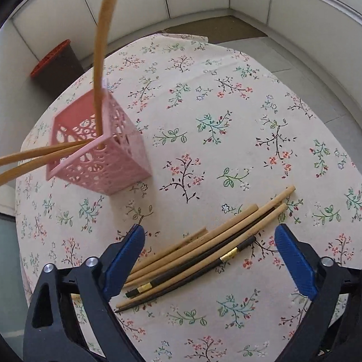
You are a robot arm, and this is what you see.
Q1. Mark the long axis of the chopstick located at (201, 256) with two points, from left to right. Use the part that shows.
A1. (125, 295) and (273, 208)

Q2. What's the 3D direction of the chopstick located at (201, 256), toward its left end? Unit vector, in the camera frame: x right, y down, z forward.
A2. x=-0.85, y=0.53, z=0.03

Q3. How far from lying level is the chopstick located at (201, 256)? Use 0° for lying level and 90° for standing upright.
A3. 0°

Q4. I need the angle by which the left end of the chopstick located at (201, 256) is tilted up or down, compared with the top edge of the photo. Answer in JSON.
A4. {"direction": "down", "degrees": 30}

